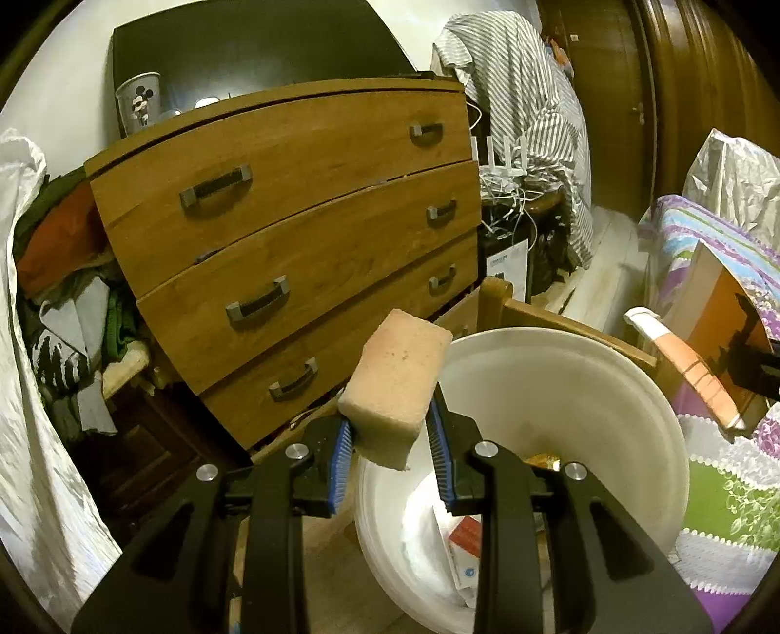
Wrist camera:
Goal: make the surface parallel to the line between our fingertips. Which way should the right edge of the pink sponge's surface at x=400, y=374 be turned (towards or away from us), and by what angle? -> Turn it towards us by 7°.
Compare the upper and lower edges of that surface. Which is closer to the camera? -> The lower edge.
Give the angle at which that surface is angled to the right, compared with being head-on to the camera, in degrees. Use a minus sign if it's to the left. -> 10
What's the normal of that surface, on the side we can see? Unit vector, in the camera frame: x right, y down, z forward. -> (0.12, -0.70, -0.70)
